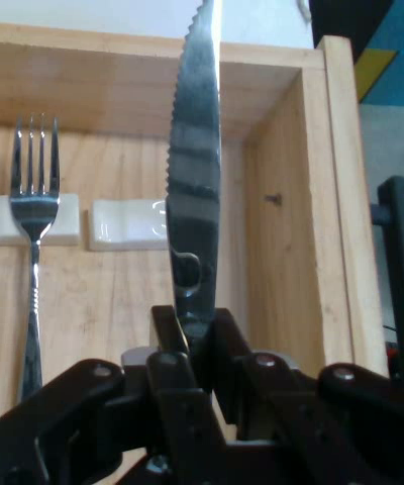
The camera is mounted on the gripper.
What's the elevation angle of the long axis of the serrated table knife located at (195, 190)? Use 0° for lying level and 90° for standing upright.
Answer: 39°
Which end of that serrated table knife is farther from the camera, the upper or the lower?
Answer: lower
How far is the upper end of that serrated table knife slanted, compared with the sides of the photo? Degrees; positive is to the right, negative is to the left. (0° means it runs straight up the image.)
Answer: 1
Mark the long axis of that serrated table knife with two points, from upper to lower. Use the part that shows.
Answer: (199, 0) and (192, 369)
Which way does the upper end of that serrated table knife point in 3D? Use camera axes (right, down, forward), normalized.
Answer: (0.02, -0.96, -0.28)
